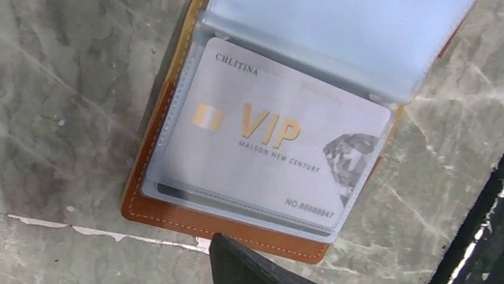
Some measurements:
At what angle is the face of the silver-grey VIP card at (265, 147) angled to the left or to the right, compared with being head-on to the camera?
28° right.
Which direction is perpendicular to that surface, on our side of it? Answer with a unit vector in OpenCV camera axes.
x=0.44, y=0.21, z=-0.88
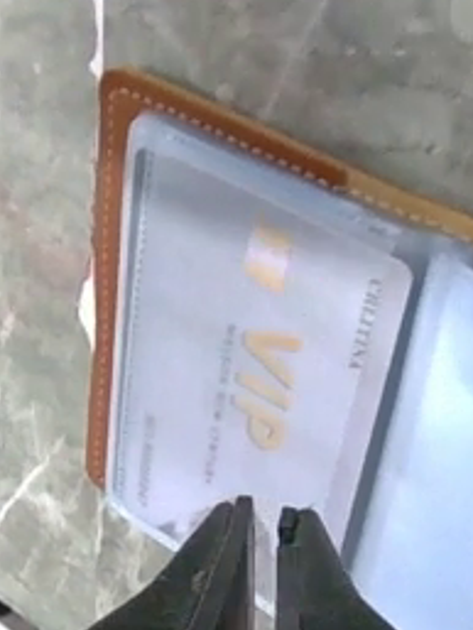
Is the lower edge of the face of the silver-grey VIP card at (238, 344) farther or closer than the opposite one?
Farther.
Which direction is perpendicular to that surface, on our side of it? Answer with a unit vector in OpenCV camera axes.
x=-0.63, y=0.32, z=-0.71
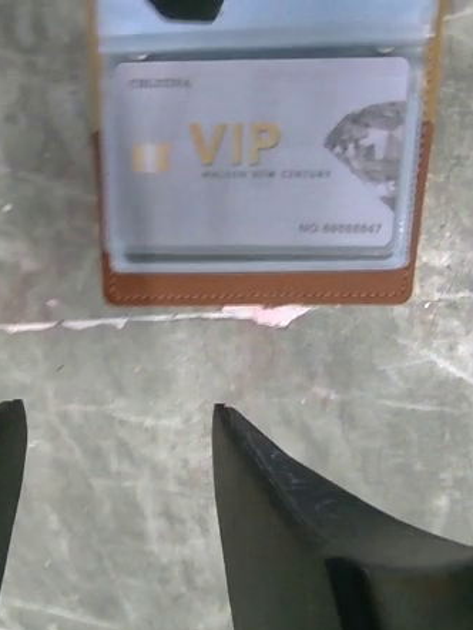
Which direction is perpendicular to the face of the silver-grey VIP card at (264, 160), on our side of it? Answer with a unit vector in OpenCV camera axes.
x=0.03, y=0.27, z=-0.96
